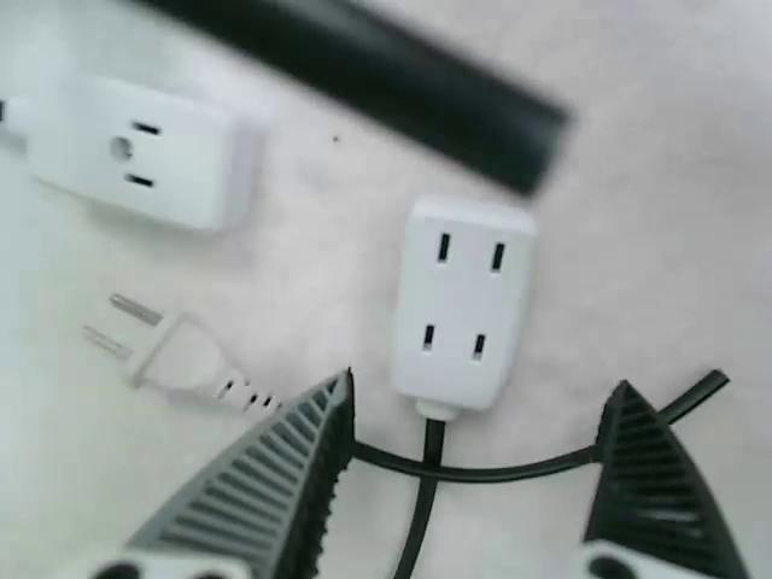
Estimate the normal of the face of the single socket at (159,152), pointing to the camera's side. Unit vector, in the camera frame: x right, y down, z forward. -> (-0.12, 0.21, -0.97)
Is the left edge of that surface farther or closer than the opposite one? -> Farther.
